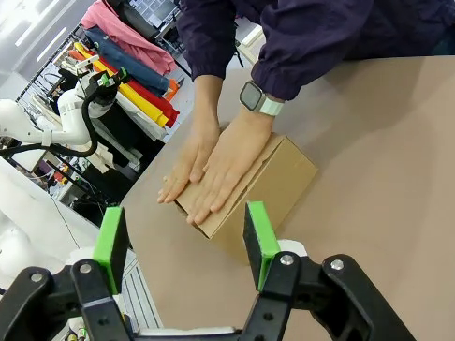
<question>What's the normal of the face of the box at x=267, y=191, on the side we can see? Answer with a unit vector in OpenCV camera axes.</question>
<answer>[0.40, 0.25, -0.88]</answer>
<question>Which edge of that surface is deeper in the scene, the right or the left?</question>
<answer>the right edge</answer>
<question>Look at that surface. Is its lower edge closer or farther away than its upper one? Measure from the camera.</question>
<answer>farther away</answer>
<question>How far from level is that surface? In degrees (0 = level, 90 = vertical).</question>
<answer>90°</answer>
